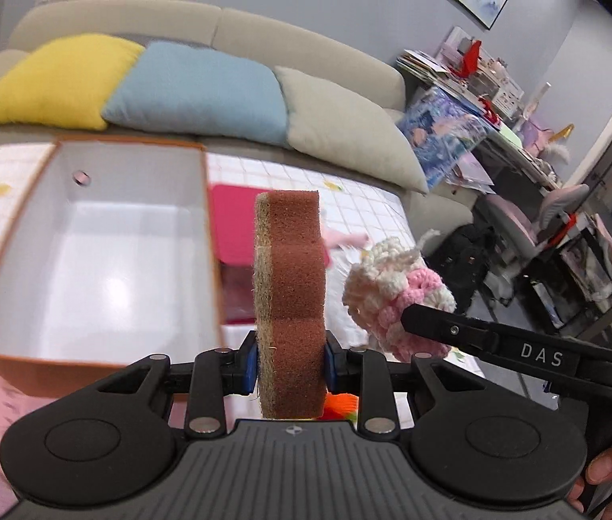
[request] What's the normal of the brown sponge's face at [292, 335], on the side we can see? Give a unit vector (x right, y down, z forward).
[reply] x=0.06, y=-0.07, z=-1.00
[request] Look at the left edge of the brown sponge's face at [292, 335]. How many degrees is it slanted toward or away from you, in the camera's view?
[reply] 1 degree toward
